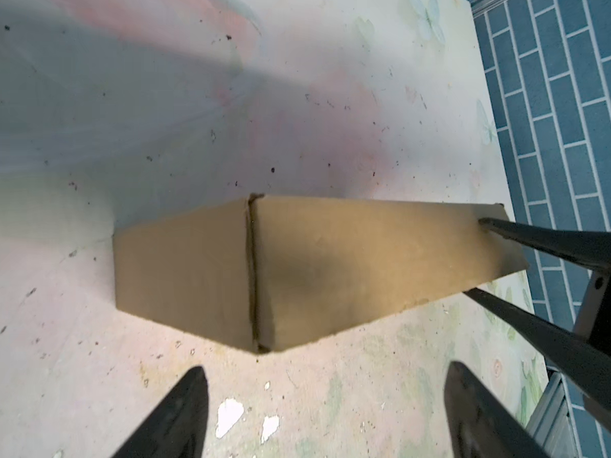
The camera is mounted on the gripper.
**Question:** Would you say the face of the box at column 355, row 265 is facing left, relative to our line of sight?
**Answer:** No.

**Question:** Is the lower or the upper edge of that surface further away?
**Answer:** The upper edge.

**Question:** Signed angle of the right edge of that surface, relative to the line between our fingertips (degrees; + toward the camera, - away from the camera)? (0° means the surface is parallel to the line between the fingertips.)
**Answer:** -41

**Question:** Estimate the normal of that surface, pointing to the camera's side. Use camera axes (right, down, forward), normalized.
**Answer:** x=0.63, y=-0.24, z=-0.74

